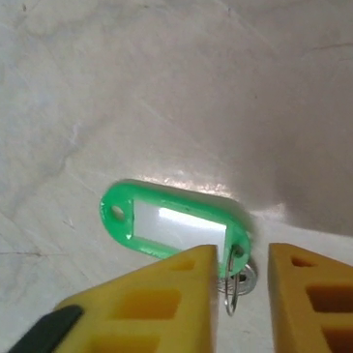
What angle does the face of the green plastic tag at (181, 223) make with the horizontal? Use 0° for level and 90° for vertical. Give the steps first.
Normal (right, down, forward): [-0.44, 0.49, -0.76]
Up: [-0.41, 0.47, -0.78]
Result: 3 degrees
